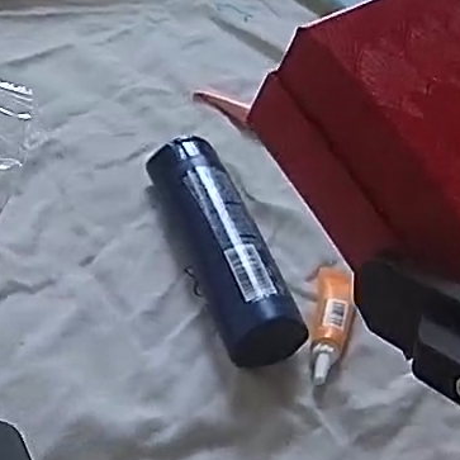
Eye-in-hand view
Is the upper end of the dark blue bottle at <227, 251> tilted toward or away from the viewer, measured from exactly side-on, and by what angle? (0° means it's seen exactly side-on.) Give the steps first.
Ends: upper <171, 141>; lower <277, 362>
Axis, lower to upper (right, down, forward): (-0.36, -0.67, 0.65)
Result: Away from the viewer by 41°.
